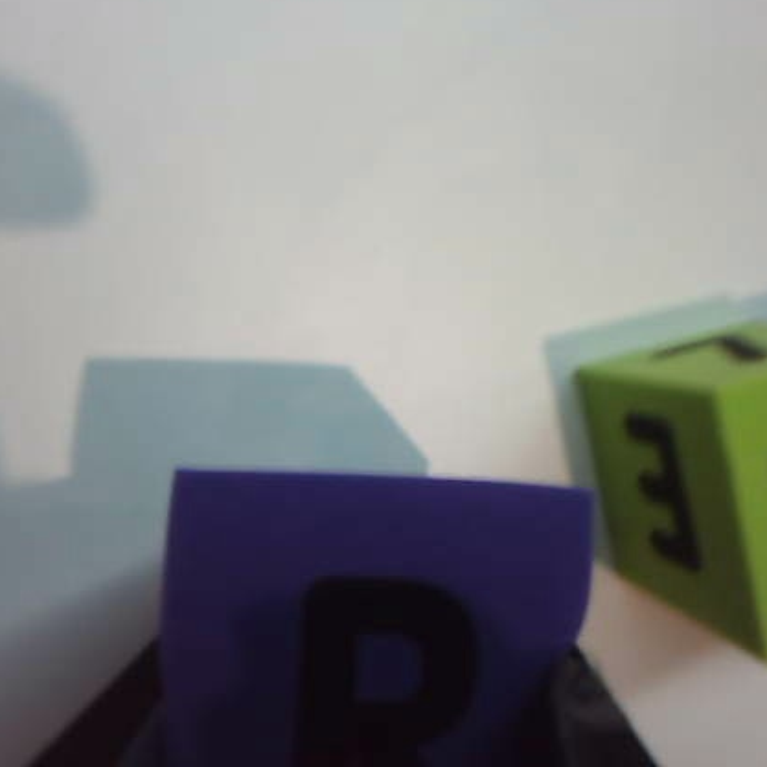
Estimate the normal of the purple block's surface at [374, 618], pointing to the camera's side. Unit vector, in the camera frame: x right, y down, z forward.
x=0.01, y=-0.17, z=-0.99
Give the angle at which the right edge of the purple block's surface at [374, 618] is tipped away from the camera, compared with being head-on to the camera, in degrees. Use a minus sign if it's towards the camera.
0
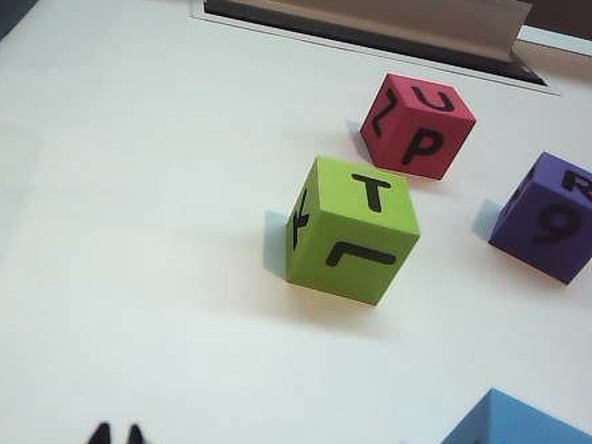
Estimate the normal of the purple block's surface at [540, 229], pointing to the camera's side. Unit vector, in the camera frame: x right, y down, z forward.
x=-0.41, y=0.42, z=-0.81
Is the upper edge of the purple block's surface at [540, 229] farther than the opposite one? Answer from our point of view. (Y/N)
N
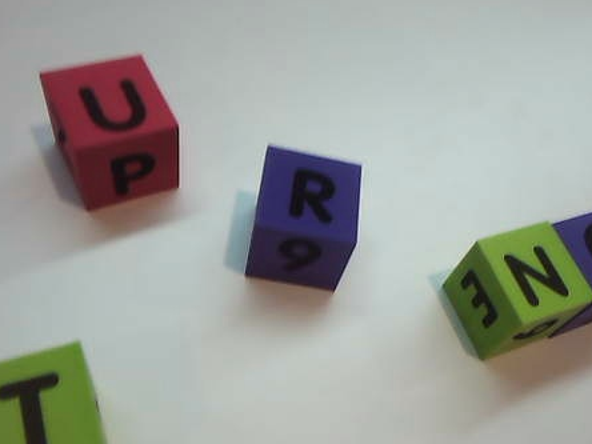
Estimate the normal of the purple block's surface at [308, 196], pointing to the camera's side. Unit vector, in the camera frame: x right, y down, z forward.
x=0.16, y=-0.55, z=-0.82
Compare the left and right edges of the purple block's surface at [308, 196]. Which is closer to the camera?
The left edge.
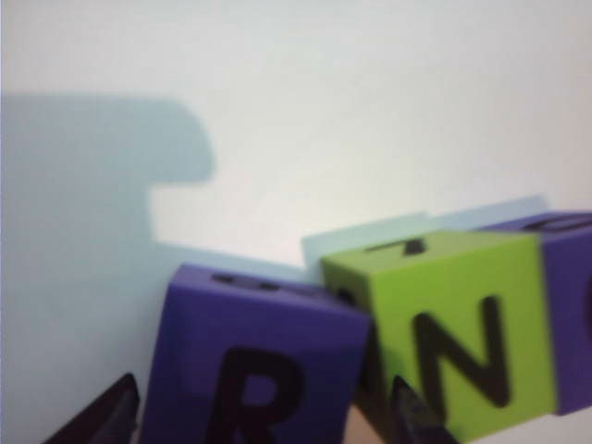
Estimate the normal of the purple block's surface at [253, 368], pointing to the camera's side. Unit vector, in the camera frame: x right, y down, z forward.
x=0.17, y=0.06, z=-0.98
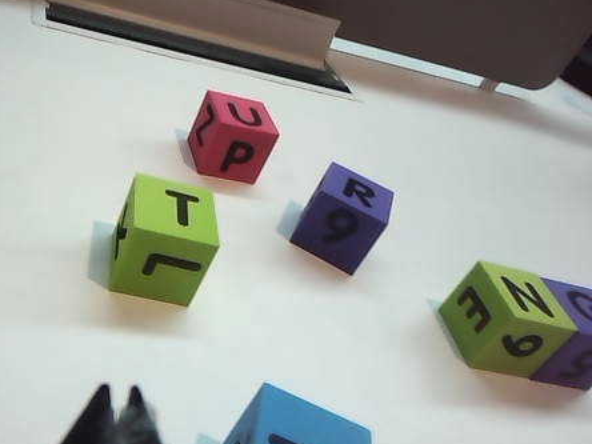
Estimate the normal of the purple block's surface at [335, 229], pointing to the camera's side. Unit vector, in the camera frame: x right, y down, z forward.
x=-0.21, y=0.47, z=-0.86
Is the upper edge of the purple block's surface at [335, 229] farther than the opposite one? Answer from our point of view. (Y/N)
N
